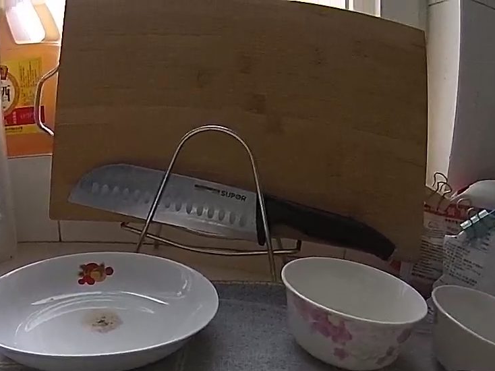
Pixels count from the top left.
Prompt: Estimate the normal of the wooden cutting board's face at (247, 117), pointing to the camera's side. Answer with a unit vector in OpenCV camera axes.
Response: (0.02, -0.13, -0.99)

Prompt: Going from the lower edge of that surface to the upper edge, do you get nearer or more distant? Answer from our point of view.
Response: More distant

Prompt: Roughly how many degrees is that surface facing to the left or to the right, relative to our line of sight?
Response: Right by 1°

